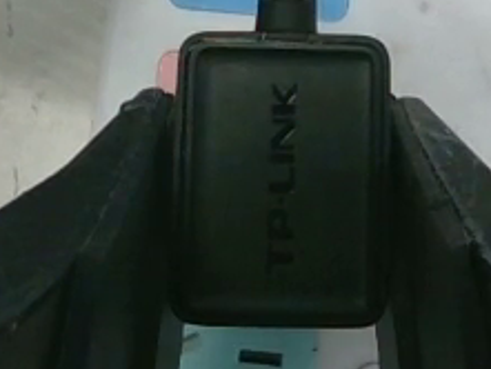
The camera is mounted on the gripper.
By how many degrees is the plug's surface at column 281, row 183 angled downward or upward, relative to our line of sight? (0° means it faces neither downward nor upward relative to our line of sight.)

upward by 2°

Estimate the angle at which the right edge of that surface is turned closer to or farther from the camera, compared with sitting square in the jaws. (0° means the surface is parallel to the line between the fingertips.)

farther from the camera by 1°

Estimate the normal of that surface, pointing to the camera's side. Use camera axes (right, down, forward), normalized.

[-0.02, -0.04, -1.00]

